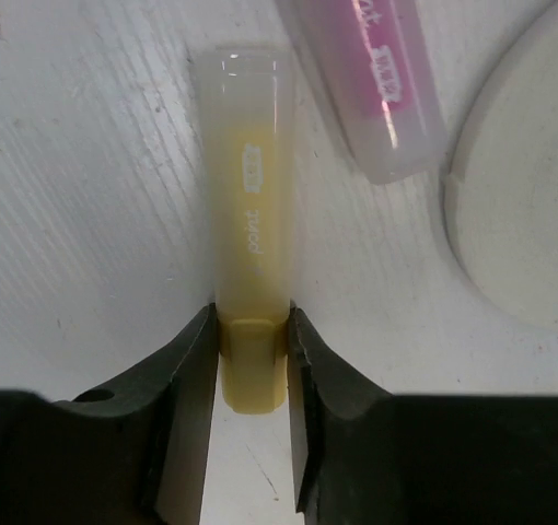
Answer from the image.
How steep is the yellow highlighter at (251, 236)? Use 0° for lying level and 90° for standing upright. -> 6 degrees
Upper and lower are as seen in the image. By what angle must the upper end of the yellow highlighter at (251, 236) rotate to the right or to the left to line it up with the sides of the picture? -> turn it 2 degrees to the right
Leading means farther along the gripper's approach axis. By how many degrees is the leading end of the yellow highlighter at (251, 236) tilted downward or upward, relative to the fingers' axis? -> 64 degrees upward
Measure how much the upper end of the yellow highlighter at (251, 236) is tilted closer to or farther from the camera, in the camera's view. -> 24 degrees closer to the camera
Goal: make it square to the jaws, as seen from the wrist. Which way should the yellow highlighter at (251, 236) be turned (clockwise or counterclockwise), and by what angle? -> turn it 1 degree clockwise
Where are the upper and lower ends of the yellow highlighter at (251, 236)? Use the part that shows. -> (246, 49) and (256, 413)
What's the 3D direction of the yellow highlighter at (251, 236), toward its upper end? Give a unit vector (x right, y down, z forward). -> [0.00, -0.92, -0.40]
